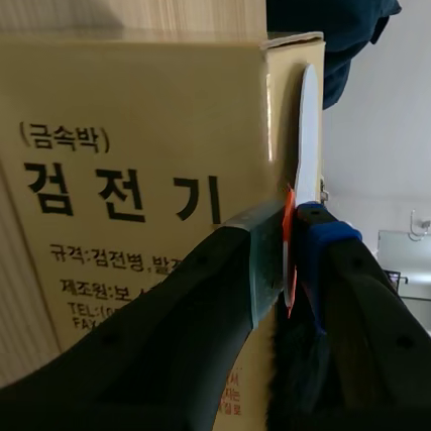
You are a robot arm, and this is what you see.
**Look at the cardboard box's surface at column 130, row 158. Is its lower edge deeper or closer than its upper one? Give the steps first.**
Normal (right, down, forward): [-0.41, 0.43, -0.81]
Result: deeper

